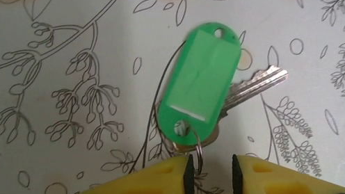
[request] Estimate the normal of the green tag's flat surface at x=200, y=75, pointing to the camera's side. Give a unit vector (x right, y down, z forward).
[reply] x=-0.16, y=0.00, z=-0.99
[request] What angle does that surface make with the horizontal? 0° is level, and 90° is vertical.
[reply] 4°.
